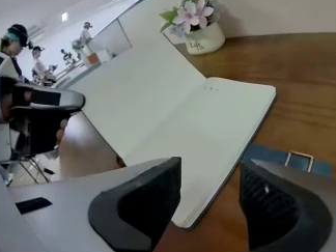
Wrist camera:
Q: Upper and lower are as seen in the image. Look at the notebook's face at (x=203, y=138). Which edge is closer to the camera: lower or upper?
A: The lower edge.
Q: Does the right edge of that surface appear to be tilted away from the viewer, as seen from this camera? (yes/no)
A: No.
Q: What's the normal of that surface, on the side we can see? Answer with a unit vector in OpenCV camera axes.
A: [-0.47, -0.64, -0.60]
